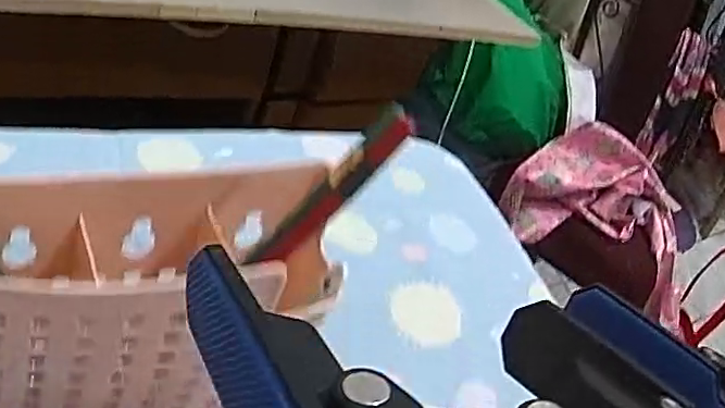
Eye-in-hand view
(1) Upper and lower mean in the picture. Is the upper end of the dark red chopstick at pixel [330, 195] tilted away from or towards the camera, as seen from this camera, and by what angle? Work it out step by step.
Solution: Ends: upper [405, 114]; lower [250, 271]
Axis, lower to upper (right, down, forward): [0.70, -0.66, -0.29]
Result: Towards the camera by 19 degrees
